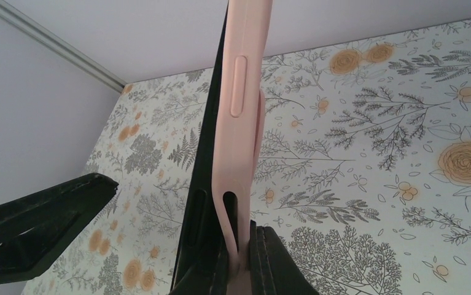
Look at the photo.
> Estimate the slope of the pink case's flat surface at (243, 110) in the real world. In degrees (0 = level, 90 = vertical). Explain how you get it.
Normal (right, down, forward): [0.21, -0.02, -0.98]
Up: [-0.57, -0.41, -0.71]
Result: 55°
